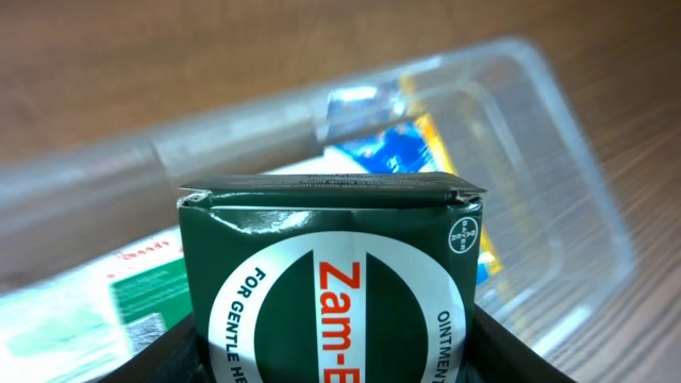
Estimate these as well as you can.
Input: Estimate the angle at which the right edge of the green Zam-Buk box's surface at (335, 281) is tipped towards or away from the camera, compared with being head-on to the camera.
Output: towards by 1°
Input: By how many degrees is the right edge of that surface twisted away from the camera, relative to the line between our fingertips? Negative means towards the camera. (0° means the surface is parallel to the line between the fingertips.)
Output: 0
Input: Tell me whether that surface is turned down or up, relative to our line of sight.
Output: down
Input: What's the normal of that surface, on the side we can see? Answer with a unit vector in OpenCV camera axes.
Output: [-0.01, 0.23, -0.97]
